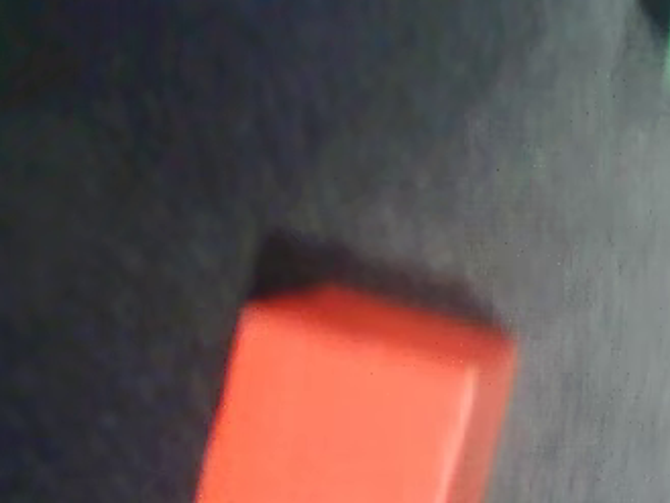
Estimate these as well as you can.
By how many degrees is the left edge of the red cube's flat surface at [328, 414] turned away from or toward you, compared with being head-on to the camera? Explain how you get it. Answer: Normal (right, down, forward): (-0.31, 0.02, -0.95)
Result: Away by 18°.
